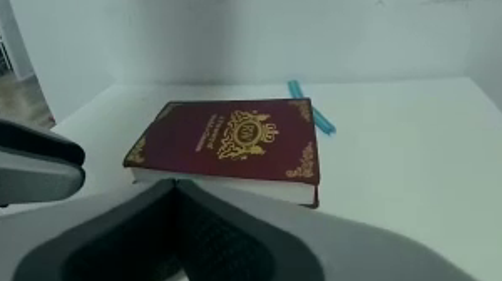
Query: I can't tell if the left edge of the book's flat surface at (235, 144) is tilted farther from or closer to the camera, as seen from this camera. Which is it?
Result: Farther from the camera
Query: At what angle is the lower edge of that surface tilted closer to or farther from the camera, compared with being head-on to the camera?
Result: Closer to the camera by 50 deg
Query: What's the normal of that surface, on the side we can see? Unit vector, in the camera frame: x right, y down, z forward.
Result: [-0.10, -0.77, -0.64]
